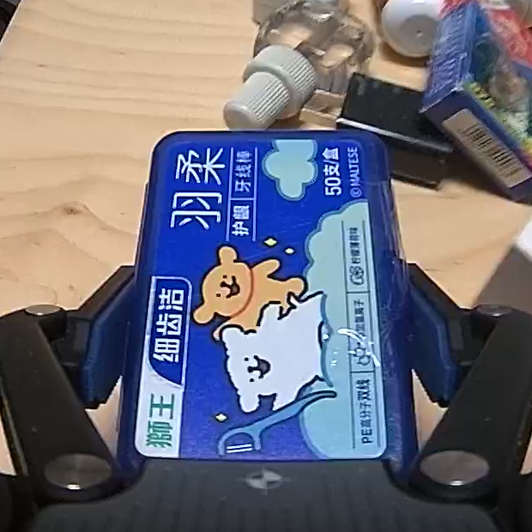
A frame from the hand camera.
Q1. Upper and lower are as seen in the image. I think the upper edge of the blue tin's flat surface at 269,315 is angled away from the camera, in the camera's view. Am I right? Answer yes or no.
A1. Yes

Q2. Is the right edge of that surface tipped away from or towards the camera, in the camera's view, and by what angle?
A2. Towards the camera by 1°

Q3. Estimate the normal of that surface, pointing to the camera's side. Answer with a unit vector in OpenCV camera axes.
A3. x=-0.02, y=-0.47, z=-0.88

